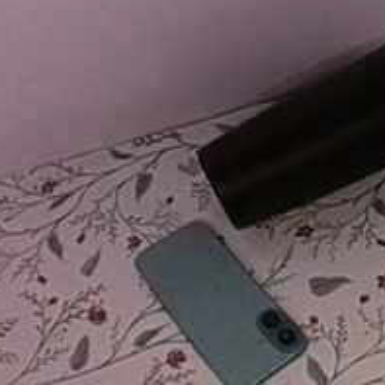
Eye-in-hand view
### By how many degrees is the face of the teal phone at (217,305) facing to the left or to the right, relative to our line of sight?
16 degrees left

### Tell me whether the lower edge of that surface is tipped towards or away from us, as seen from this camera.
towards

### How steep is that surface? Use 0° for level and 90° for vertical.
1 degree

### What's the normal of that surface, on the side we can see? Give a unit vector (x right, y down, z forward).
[-0.24, -0.60, -0.76]

